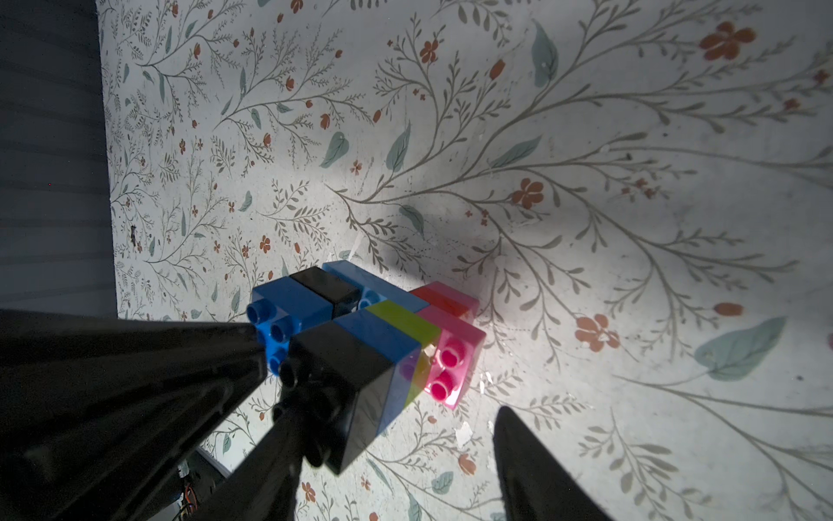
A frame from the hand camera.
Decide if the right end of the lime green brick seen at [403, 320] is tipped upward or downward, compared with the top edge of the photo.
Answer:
Downward
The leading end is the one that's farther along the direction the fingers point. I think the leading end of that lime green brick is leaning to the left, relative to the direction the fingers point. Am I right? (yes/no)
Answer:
Yes
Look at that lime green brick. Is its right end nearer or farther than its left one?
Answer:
Nearer
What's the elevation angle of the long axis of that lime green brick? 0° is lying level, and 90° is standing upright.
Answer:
14 degrees
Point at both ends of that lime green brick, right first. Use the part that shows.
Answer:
[438, 339] and [368, 301]
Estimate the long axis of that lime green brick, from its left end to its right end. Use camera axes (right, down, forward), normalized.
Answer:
(0.90, 0.40, -0.18)
